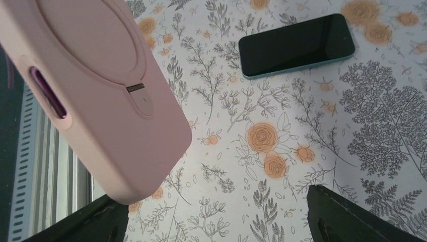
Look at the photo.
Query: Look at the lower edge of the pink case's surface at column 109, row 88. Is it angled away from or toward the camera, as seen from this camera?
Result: Toward
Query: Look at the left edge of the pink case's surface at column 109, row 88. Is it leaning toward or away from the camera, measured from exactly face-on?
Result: Toward
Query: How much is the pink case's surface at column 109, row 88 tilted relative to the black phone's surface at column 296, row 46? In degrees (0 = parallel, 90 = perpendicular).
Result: 80°
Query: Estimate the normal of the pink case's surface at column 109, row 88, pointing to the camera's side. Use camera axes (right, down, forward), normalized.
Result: [0.87, -0.34, -0.34]
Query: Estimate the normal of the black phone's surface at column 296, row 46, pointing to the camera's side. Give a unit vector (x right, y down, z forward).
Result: [-0.28, -0.30, -0.91]
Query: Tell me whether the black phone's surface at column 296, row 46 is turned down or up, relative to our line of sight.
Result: Up
